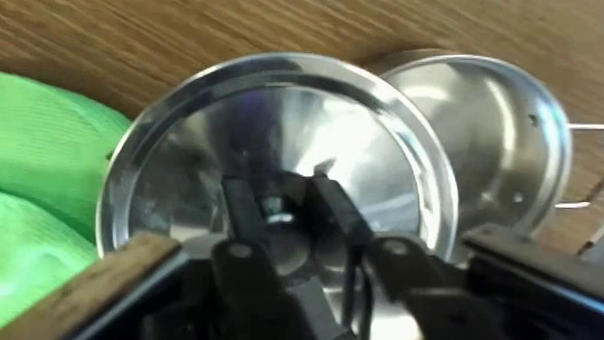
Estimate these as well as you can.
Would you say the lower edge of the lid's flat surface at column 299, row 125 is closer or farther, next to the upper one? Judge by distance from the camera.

farther

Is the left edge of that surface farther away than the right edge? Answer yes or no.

no

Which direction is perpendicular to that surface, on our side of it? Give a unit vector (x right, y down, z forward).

[0.17, 0.34, -0.93]

